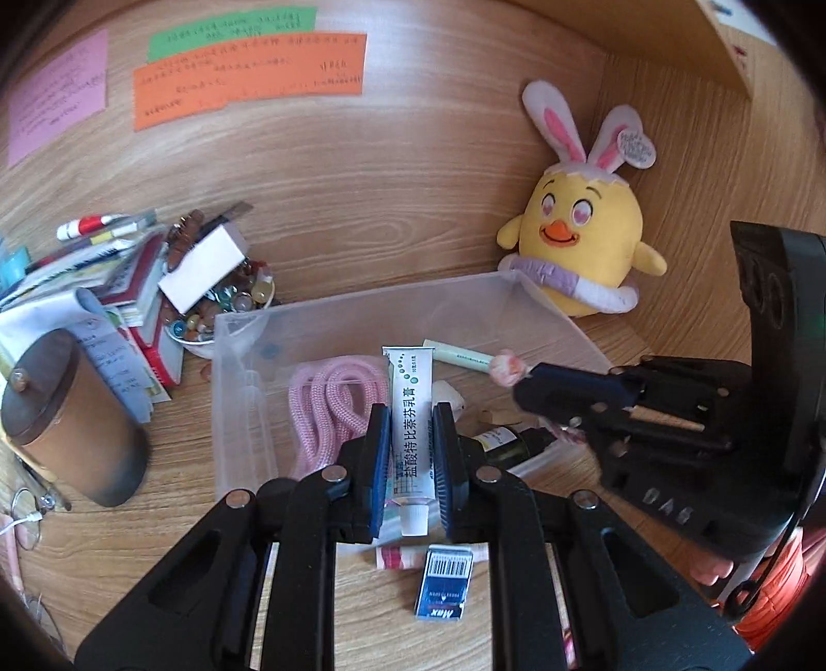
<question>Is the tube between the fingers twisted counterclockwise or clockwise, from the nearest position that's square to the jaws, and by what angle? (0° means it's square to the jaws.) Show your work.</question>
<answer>Ends: upper (x=409, y=346); lower (x=413, y=536)
Axis, lower to upper (right, down, forward): x=-0.02, y=-0.95, z=0.32
Fingers: x=-0.01, y=-0.27, z=0.96
Result: 2 degrees counterclockwise.</answer>
